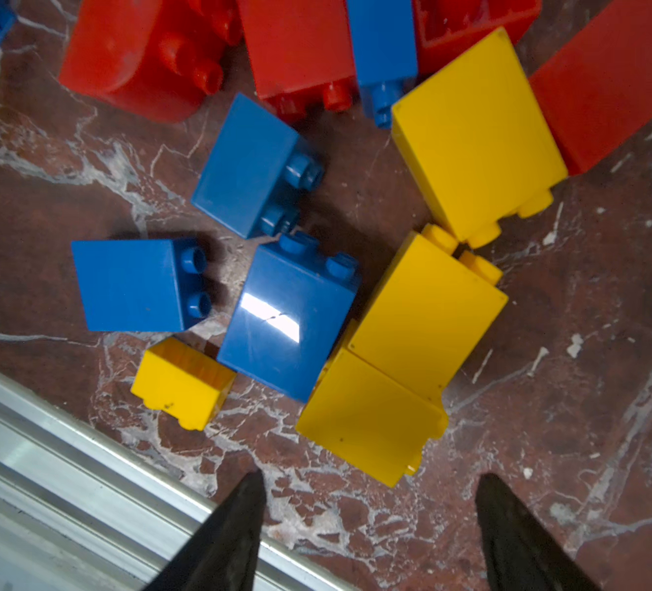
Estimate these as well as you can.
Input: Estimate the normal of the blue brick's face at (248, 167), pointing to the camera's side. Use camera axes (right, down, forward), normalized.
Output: x=-0.20, y=0.22, z=-0.95
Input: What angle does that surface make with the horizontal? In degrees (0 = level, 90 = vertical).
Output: 1 degree
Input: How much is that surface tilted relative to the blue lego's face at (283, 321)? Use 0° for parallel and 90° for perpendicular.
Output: 1 degree
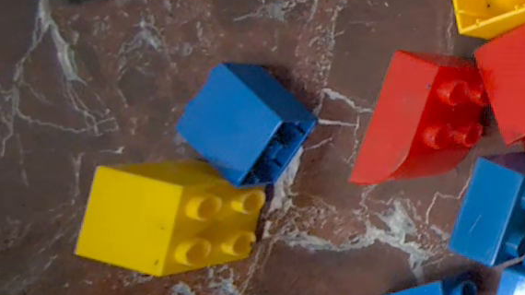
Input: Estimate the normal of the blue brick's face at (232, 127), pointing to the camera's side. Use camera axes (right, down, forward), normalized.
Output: x=-0.76, y=0.01, z=-0.65
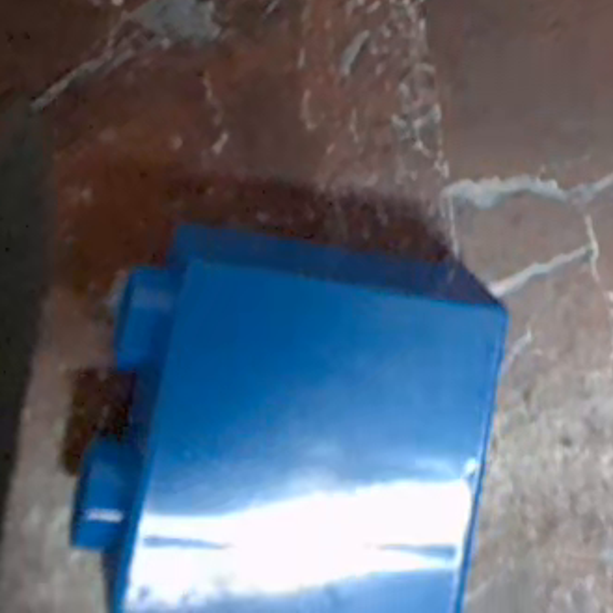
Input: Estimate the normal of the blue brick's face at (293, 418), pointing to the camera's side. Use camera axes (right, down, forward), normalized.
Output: x=0.20, y=0.29, z=-0.94
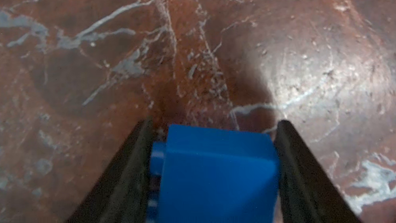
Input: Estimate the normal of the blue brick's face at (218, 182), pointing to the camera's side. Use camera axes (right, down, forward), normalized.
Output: x=-0.06, y=0.45, z=-0.89
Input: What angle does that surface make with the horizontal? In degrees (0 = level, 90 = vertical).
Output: 4 degrees
